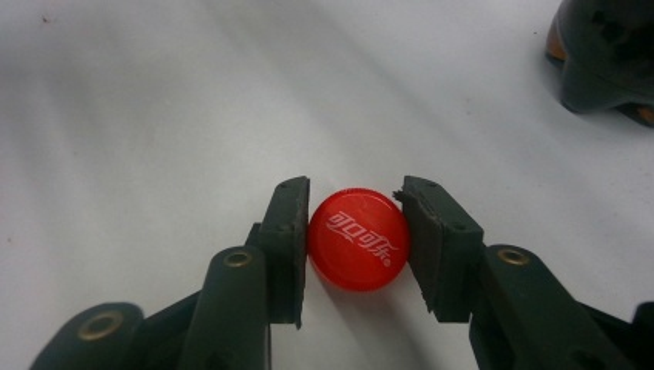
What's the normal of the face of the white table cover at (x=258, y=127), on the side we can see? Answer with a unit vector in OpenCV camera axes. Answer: [-0.12, -0.39, -0.91]
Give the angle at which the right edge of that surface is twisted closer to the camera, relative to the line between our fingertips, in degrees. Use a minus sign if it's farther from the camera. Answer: 7
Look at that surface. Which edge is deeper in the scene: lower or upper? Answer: the upper edge
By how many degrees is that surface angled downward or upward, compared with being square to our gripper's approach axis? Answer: upward by 41°
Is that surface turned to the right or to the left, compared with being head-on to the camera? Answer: to the left
